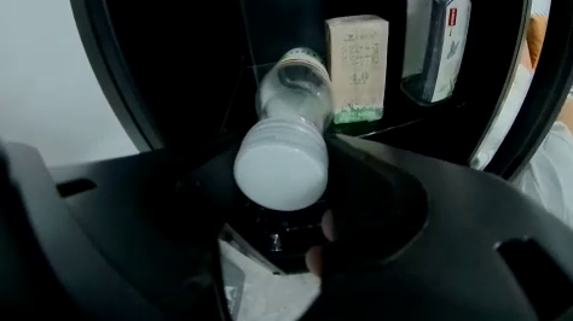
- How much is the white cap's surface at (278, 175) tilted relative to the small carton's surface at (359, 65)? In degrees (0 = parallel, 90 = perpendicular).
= 12°
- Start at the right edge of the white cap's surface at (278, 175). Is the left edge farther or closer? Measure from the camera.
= Farther
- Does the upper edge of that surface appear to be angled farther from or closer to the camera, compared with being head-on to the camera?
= Closer
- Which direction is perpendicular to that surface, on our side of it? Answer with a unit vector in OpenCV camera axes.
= (-0.08, 0.67, -0.74)
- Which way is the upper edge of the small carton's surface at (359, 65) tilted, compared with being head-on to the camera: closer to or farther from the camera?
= Closer
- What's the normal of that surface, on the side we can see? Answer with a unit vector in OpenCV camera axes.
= (-0.10, 0.81, -0.58)
